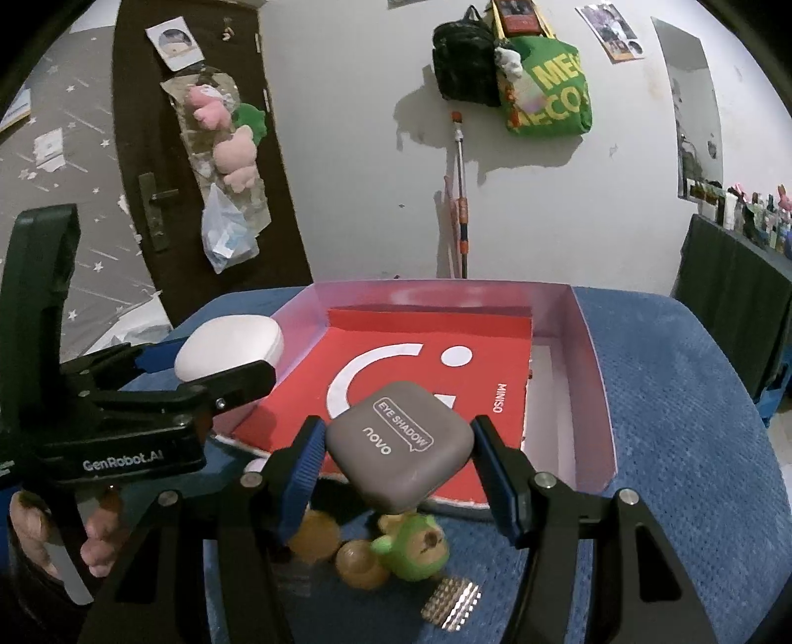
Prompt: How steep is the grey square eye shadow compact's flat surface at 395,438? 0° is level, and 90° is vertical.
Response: 6°

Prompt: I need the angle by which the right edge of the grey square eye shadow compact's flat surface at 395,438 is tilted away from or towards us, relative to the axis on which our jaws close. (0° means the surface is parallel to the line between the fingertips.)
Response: towards by 9°

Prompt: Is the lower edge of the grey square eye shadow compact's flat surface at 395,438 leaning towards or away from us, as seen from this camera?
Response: towards

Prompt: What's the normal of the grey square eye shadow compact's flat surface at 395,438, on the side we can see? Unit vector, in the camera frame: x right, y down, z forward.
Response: [-0.16, -0.80, -0.58]

